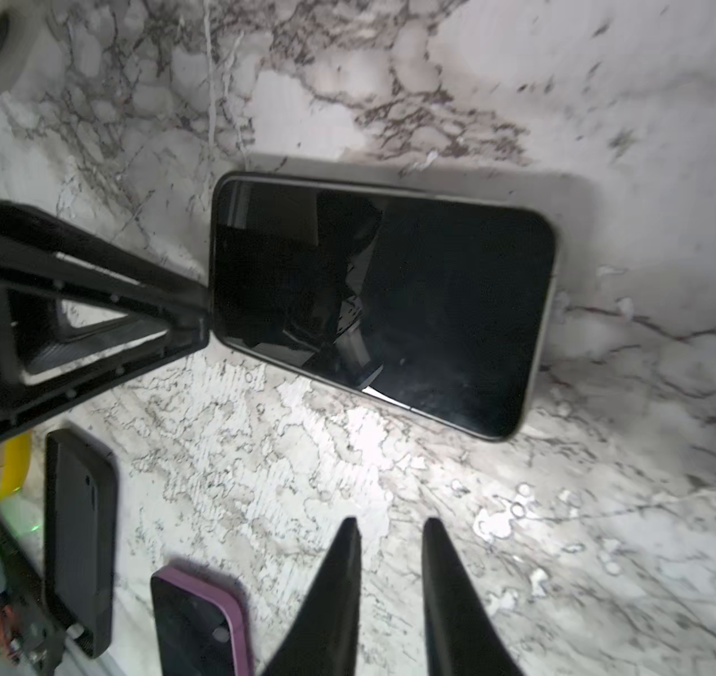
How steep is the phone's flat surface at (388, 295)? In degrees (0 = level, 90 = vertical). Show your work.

Normal (right, down, forward): x=-0.54, y=0.16, z=-0.82
Up: x=-0.50, y=0.13, z=-0.85
Result: 3 degrees

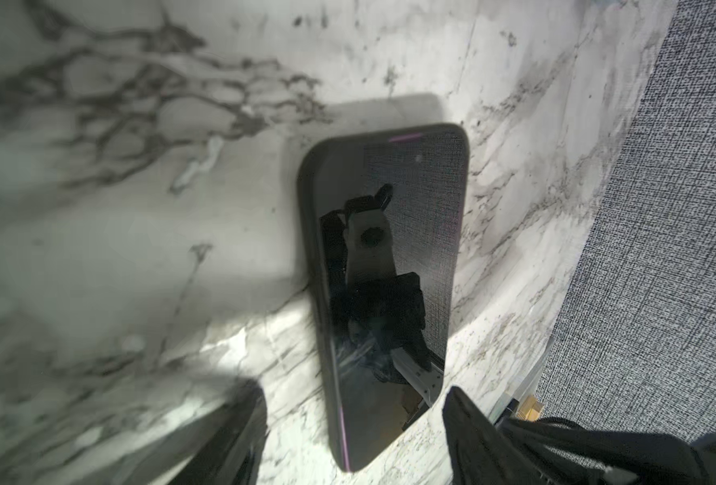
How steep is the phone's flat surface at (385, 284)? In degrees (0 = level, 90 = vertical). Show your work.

Normal (right, down, forward): x=0.59, y=0.29, z=-0.75
Up: x=0.65, y=0.31, z=-0.69
Result: 5 degrees

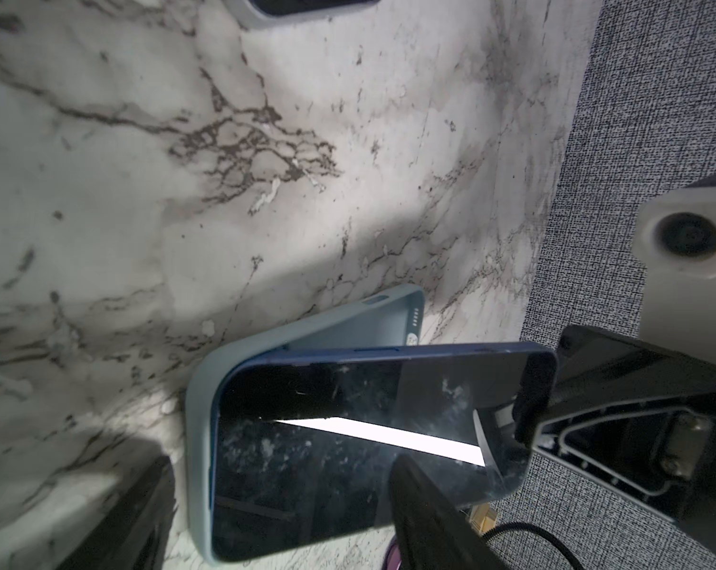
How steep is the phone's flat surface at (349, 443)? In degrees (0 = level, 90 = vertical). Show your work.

Normal (right, down, forward): x=0.57, y=0.20, z=-0.80
Up: x=0.83, y=0.20, z=-0.52
Result: 22 degrees

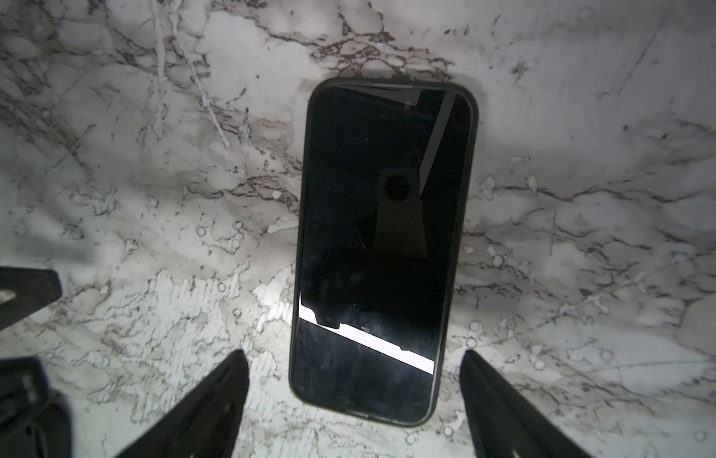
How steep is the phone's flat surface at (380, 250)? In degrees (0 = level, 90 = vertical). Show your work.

Normal (right, down, forward): x=-0.13, y=0.13, z=-0.98
Up: x=-0.12, y=0.14, z=-0.98
Result: 1 degree

